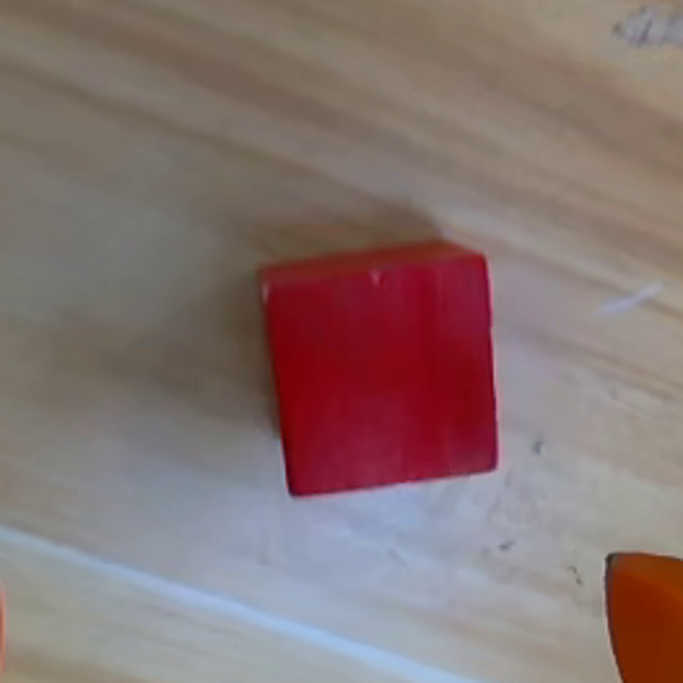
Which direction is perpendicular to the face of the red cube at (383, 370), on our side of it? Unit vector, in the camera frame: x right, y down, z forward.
(0.12, 0.15, -0.98)
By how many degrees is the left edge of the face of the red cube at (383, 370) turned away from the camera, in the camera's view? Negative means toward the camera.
-9
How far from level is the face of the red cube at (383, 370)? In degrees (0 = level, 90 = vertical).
1°
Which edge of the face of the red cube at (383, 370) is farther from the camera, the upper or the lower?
The lower edge
